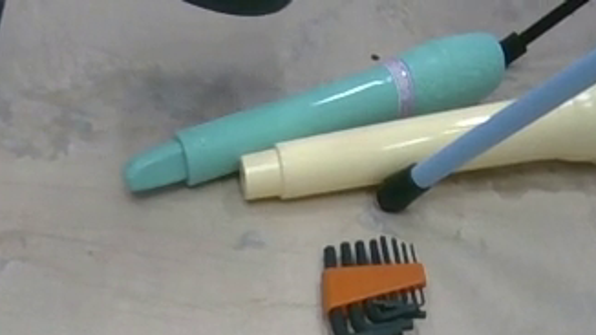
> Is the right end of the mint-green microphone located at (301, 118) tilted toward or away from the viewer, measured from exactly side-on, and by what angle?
21° away
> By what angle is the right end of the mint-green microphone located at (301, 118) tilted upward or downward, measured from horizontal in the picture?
18° up
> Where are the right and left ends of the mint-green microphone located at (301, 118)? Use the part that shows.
(504, 53) and (124, 175)
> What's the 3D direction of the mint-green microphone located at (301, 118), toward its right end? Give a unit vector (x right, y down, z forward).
[0.91, -0.26, 0.33]
